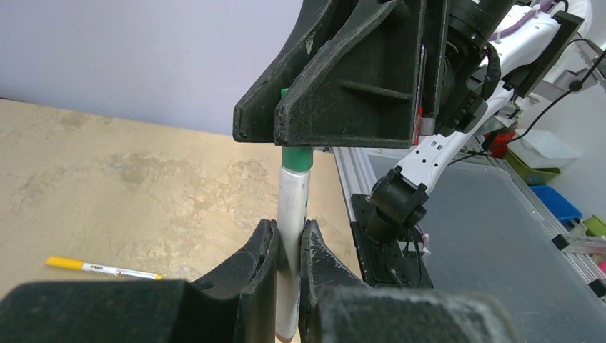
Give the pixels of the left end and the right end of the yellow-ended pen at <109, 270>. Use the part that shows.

<46, 260> and <162, 278>

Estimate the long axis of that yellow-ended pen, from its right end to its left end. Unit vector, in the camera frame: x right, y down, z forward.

x=-0.96, y=-0.21, z=-0.16

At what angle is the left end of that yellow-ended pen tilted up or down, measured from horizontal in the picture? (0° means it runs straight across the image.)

8° up.

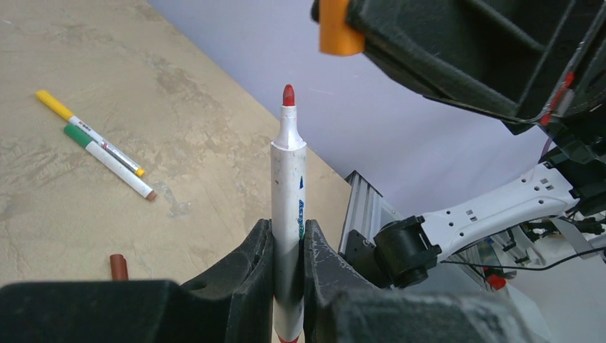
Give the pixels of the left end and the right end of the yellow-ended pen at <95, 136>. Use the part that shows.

<37, 91> and <143, 174>

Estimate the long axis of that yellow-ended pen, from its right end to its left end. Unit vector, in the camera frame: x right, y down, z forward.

x=-0.74, y=-0.65, z=-0.17

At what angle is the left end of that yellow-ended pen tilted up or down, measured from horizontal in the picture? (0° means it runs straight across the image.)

38° up.

